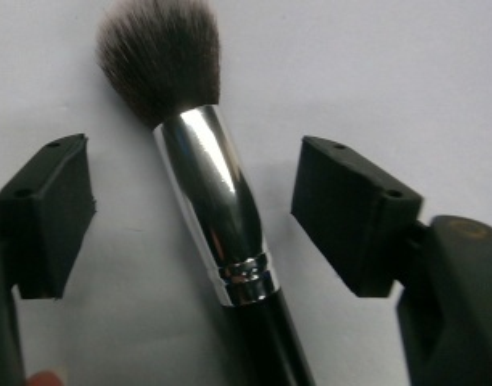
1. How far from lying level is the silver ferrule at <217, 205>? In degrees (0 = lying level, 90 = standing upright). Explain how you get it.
Ends: upper <181, 113>; lower <253, 302>
Axis, lower to upper (right, down, forward): x=-0.35, y=-0.94, z=-0.02
Up: x=0.28, y=-0.12, z=-0.95
Result: 2°
